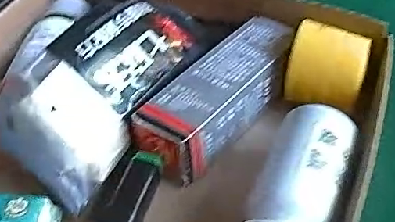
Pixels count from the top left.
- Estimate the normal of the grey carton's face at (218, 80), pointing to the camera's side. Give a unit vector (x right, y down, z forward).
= (-0.05, -0.71, -0.70)
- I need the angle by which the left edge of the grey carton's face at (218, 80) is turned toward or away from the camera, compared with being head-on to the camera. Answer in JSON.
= {"direction": "away", "degrees": 2}
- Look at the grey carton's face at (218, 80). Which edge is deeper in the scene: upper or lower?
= upper
